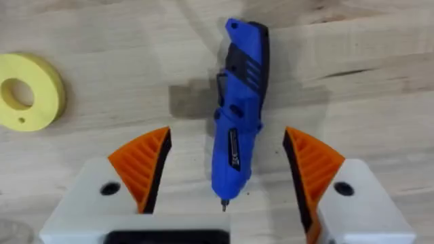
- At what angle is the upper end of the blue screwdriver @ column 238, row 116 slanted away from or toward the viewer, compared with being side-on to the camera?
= 18° toward the viewer
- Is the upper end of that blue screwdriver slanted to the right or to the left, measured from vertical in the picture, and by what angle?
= 8° to the right
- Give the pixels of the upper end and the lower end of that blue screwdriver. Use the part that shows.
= column 253, row 20 and column 224, row 211
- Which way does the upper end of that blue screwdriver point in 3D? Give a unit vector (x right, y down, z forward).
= x=0.12, y=-0.95, z=-0.30
